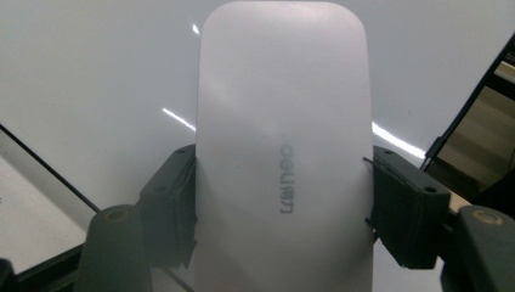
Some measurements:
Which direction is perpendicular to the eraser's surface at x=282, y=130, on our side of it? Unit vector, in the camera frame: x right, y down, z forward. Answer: x=0.01, y=-0.11, z=-0.99
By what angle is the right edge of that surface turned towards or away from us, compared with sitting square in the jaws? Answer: 0 degrees
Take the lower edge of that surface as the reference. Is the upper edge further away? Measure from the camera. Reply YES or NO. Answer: YES
